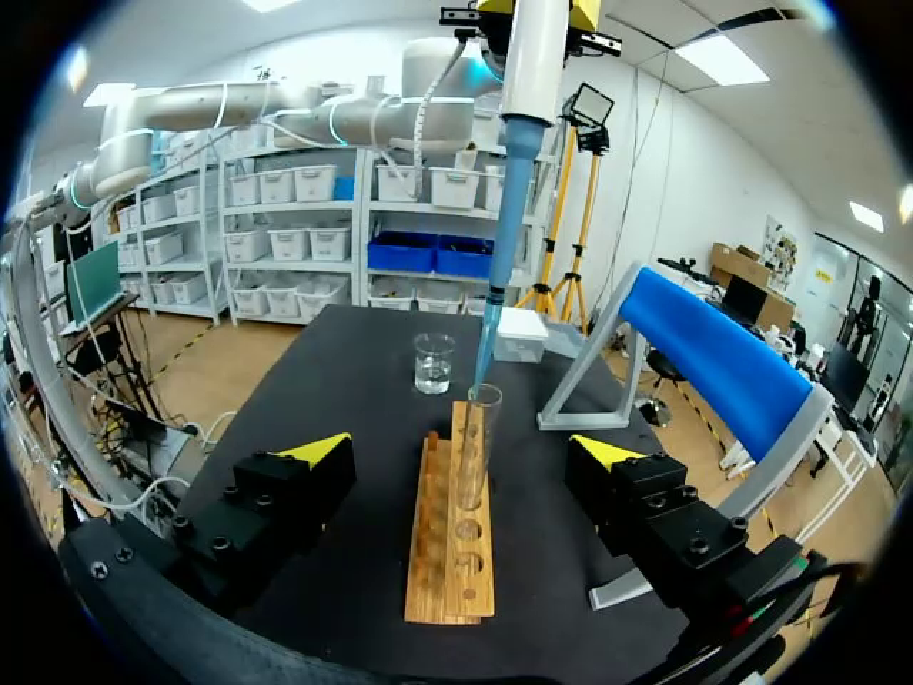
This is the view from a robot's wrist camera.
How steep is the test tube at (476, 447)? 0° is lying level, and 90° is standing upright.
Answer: 87°
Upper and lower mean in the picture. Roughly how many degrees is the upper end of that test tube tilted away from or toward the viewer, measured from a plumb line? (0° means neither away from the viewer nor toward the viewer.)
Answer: away from the viewer by 3°
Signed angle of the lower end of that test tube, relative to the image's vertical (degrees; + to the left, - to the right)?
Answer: 9
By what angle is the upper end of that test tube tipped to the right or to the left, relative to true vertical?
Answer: to the left by 2°
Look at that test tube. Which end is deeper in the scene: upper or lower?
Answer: the lower end
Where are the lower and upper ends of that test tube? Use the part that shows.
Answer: (465, 510) and (486, 384)
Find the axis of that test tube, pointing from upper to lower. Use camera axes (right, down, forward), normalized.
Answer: x=-0.07, y=0.89, z=0.45
